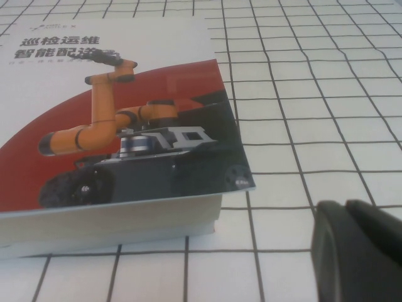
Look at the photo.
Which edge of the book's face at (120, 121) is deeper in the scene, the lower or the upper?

the upper edge

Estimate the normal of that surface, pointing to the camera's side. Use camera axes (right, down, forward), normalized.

x=0.00, y=-0.77, z=-0.64

